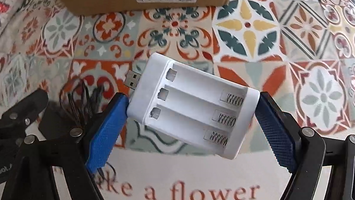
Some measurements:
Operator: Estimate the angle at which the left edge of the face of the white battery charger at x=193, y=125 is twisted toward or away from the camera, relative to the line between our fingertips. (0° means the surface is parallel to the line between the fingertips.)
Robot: 5 deg away from the camera
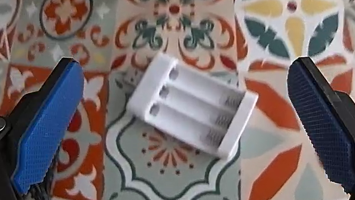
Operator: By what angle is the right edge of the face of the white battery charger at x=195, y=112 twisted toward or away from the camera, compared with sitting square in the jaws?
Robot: 8 deg toward the camera
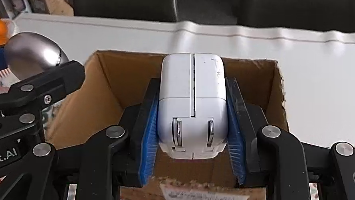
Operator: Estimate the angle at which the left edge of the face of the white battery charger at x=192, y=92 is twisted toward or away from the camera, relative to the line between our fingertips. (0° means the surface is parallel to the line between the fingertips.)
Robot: 1 deg away from the camera
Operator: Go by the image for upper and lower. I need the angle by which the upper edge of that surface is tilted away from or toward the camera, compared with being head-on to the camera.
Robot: 24 deg away from the camera
